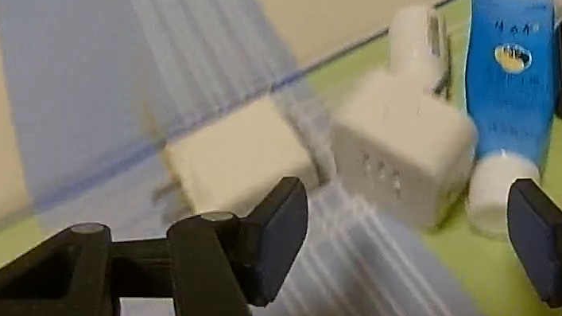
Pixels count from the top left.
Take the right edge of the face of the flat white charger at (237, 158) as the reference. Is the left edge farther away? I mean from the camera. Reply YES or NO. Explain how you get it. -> Normal (right, down, forward): [-0.13, -0.43, -0.89]
Result: YES
